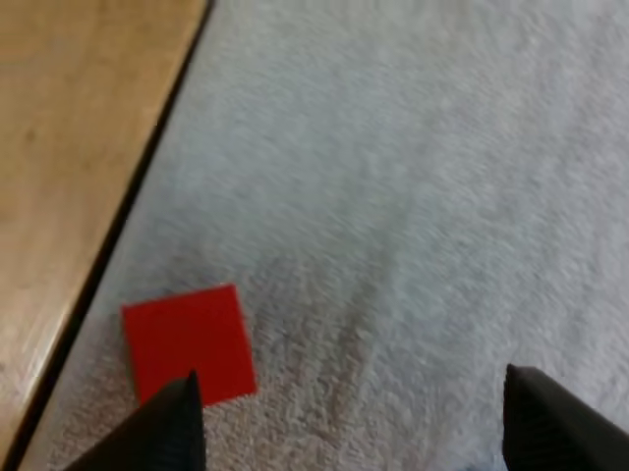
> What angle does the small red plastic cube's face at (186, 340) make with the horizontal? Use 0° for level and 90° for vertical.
11°
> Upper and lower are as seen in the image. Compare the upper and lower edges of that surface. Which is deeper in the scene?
The upper edge
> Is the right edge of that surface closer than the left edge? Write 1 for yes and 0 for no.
0
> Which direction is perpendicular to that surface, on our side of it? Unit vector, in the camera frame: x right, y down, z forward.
x=0.37, y=-0.33, z=-0.87
